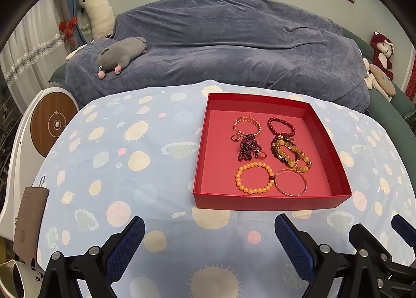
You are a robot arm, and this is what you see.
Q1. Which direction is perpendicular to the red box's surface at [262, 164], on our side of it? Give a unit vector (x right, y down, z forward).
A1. (-0.05, -0.66, -0.75)

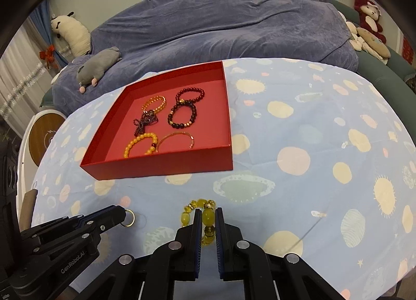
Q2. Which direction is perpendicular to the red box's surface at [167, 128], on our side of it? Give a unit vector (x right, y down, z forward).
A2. (-0.20, -0.60, -0.78)

